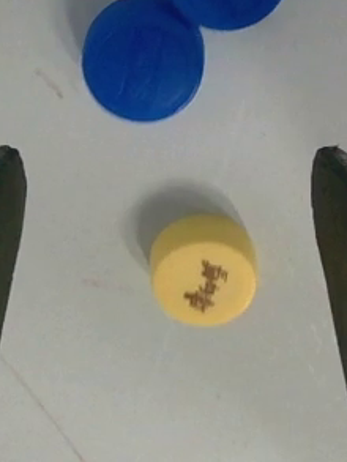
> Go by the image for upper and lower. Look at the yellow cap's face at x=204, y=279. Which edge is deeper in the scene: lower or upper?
lower
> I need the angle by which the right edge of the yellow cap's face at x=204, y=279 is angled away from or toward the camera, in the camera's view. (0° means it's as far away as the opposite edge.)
0 deg
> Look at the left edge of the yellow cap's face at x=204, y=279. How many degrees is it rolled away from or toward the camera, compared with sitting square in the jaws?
away by 2 deg
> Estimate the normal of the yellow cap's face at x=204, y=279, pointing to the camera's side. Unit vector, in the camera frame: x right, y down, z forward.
(-0.04, 0.52, -0.85)
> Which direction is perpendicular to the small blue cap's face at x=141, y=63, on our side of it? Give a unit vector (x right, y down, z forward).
(0.02, 0.35, -0.94)
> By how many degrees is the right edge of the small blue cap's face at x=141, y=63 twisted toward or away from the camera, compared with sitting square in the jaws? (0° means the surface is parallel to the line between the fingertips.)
away by 1 deg
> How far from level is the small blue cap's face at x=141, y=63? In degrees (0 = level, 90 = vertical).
12 deg
